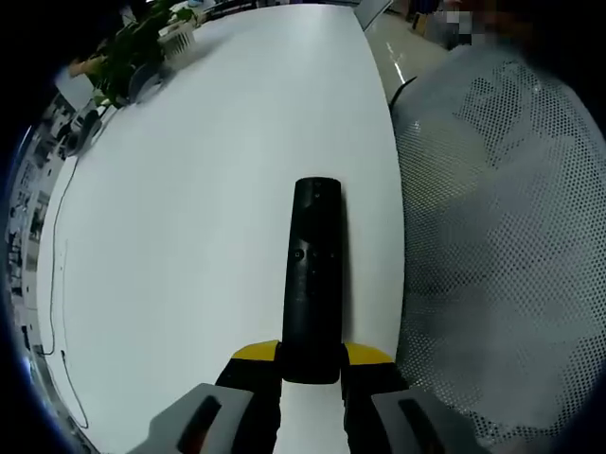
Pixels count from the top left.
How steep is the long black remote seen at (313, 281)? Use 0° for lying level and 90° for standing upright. 6°
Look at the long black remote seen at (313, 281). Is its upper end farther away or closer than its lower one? farther away
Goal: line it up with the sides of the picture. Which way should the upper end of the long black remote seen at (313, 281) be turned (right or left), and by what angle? turn it left by 2°
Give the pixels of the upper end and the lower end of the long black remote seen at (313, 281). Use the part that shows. (317, 177) and (309, 383)
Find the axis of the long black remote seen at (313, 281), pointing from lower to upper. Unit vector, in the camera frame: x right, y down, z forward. [0.06, -0.91, 0.41]
